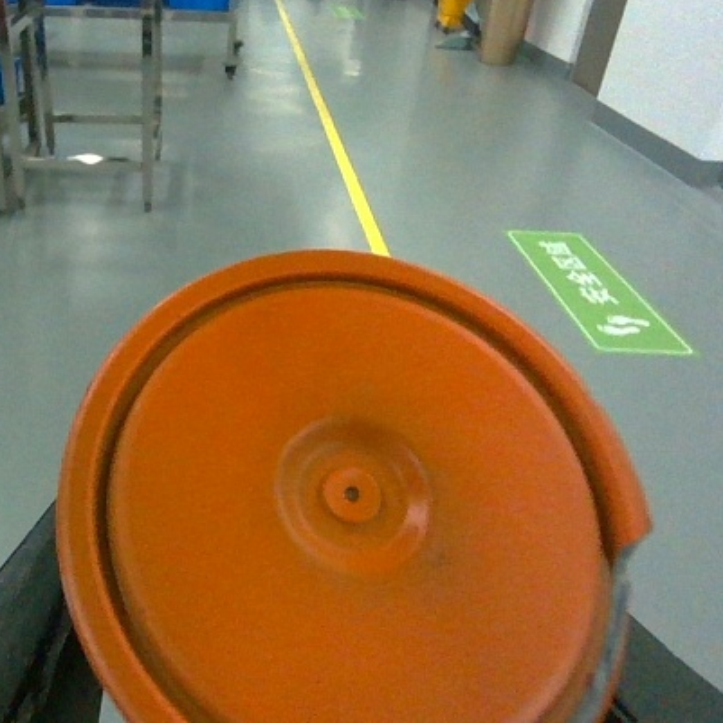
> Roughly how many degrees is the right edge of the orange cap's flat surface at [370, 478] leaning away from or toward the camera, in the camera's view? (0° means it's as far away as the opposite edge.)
12° away from the camera
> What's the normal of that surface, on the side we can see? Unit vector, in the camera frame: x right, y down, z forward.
(0.20, -0.02, -0.98)
